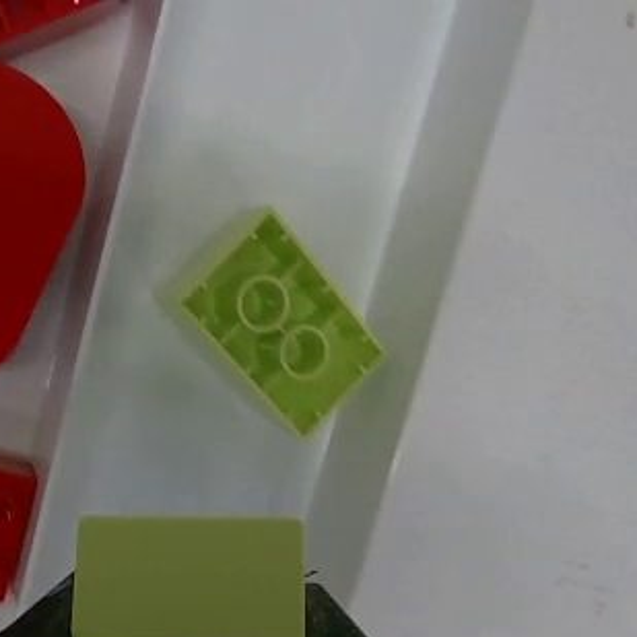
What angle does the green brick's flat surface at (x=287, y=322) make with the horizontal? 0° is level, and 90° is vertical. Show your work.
Normal (right, down, forward): x=0.38, y=0.10, z=-0.92
Up: x=0.42, y=0.06, z=-0.90
Result: 4°

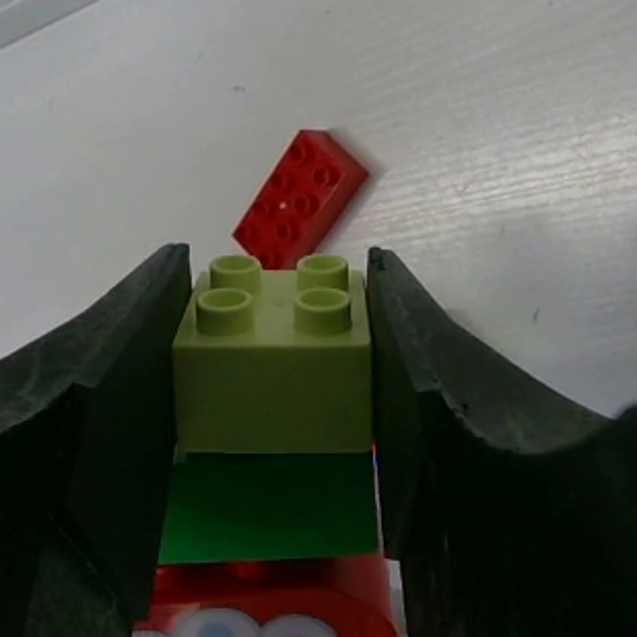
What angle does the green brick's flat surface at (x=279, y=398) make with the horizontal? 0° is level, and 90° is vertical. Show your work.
Normal (right, down, forward): x=-0.02, y=0.37, z=-0.93
Up: x=-0.55, y=0.16, z=-0.82
Result: 34°

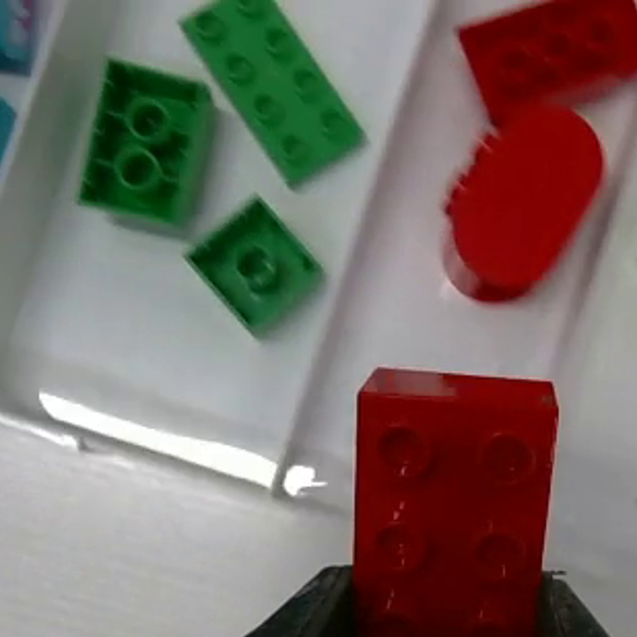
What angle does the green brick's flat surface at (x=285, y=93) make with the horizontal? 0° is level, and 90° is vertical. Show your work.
Normal (right, down, forward): x=-0.06, y=-0.18, z=-0.98
Up: x=-0.05, y=-0.18, z=-0.98
Result: 1°

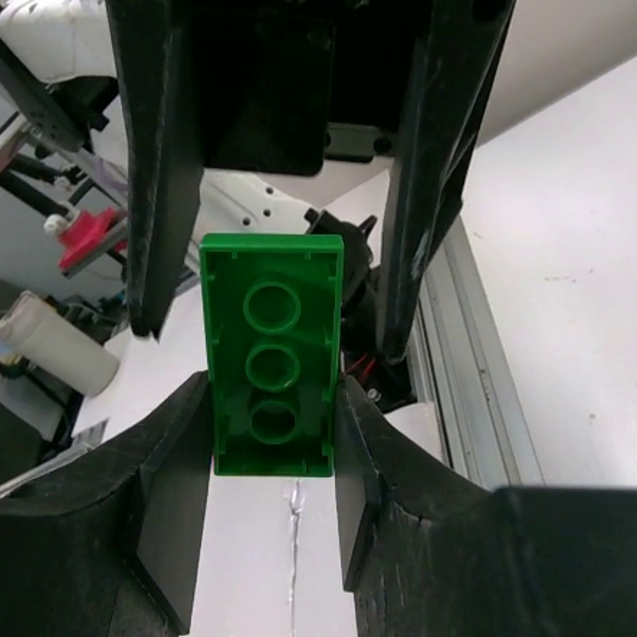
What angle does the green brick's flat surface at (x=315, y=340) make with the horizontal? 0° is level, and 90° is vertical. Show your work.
Normal (right, down, forward): x=0.07, y=0.41, z=-0.91
Up: x=-0.58, y=-0.59, z=-0.57
Result: 76°

